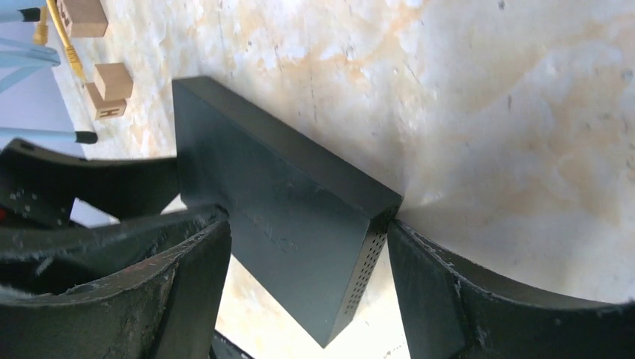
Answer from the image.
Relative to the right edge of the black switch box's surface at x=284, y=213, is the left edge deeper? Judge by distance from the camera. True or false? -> True.
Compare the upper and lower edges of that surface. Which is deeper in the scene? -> Lower.
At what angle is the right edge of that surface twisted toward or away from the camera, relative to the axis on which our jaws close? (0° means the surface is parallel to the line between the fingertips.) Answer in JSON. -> {"direction": "toward", "degrees": 43}
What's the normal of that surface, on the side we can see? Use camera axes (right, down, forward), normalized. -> x=-0.67, y=0.31, z=-0.67
